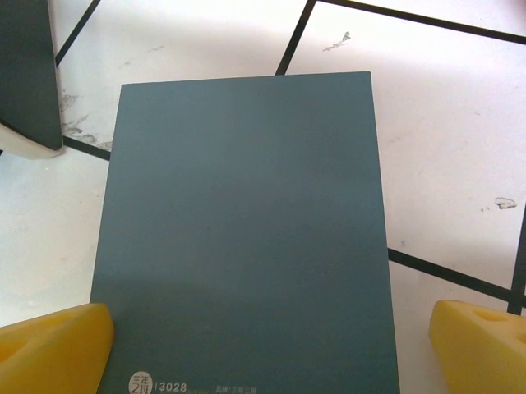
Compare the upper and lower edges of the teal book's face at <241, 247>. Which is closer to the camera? the lower edge
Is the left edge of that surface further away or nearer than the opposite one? further away
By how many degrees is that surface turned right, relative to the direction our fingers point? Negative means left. -5
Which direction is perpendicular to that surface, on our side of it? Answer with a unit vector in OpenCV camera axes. [-0.09, -0.29, -0.95]
